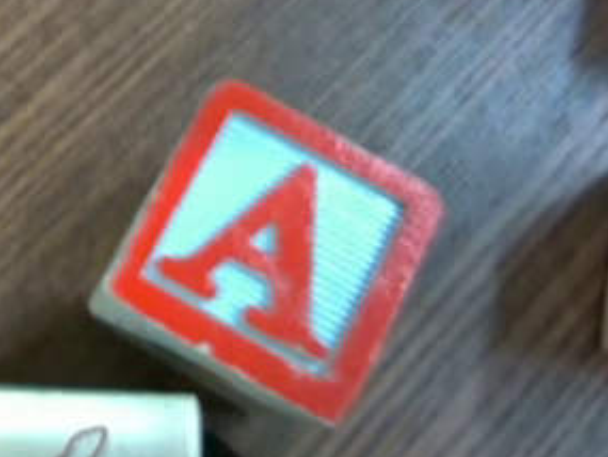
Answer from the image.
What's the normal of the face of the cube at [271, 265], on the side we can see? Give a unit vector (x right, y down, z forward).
[0.33, -0.19, -0.93]

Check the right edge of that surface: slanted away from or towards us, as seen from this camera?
Away from us.

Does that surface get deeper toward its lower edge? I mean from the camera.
No.

